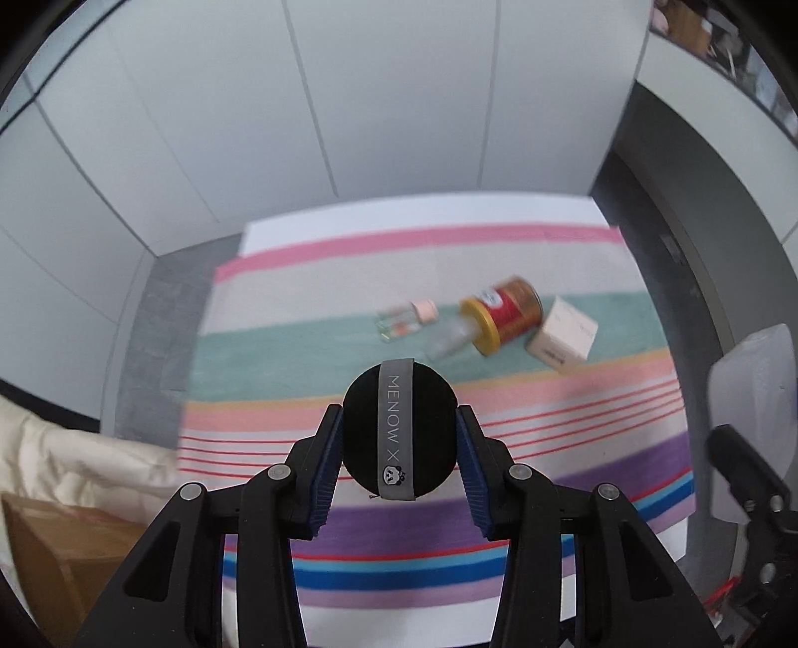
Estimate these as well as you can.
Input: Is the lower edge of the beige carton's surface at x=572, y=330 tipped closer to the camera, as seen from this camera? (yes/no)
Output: yes
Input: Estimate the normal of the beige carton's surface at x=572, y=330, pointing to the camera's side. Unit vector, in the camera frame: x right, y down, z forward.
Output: [-0.07, -0.40, -0.92]
